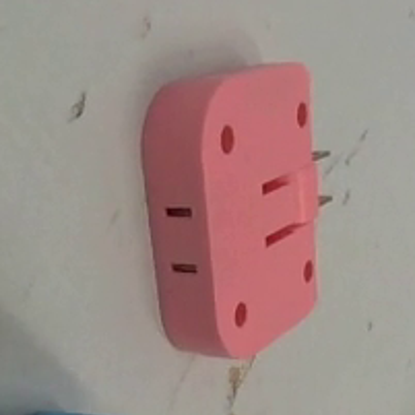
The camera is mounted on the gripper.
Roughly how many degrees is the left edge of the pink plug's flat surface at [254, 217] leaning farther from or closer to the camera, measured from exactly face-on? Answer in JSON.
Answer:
{"direction": "closer", "degrees": 60}
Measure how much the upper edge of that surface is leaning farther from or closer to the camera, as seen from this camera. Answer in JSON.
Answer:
{"direction": "closer", "degrees": 4}
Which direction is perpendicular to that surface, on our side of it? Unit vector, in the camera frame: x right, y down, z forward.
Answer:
x=0.83, y=0.02, z=-0.55
